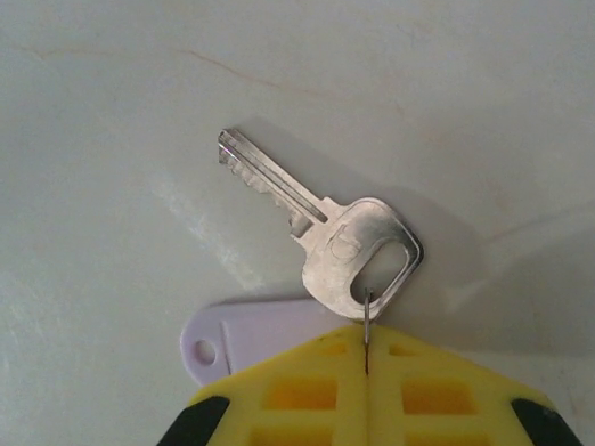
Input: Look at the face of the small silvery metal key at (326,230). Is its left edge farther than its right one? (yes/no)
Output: Yes
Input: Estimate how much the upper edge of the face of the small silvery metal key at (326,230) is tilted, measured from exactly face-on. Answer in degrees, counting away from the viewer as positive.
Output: -7
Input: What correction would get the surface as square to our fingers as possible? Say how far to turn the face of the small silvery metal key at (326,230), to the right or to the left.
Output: Turn it right by 12°
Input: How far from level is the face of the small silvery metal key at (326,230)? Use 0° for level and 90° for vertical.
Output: 2°
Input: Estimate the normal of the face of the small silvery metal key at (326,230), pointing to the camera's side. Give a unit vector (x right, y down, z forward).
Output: [-0.33, 0.10, -0.94]
